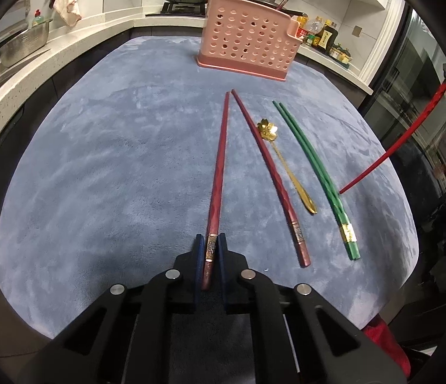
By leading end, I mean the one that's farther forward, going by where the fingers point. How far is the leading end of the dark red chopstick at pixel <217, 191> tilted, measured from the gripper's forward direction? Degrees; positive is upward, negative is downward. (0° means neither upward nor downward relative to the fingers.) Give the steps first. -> Ends: upper <227, 92>; lower <205, 289>
Axis, lower to upper (right, down, forward): [0.08, -0.85, 0.52]
Fingers: [-0.08, -0.27, 0.96]
Result: 43
